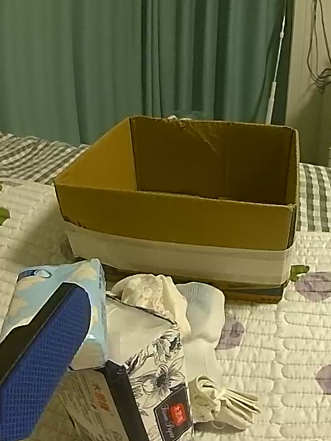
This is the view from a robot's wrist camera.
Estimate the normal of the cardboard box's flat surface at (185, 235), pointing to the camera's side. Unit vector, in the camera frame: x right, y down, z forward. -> x=-0.26, y=0.54, z=-0.80
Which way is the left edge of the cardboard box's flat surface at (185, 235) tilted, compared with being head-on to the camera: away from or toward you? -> Away
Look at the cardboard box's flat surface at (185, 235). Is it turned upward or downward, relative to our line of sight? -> Down
